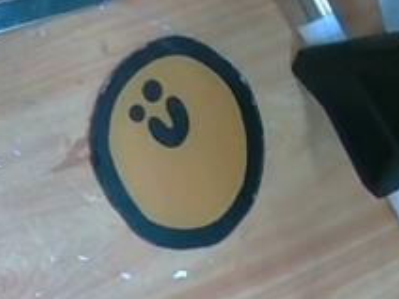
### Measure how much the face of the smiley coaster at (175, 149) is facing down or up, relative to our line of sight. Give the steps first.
Normal (right, down, forward): [0.50, -0.10, -0.86]
Result: up by 7 degrees

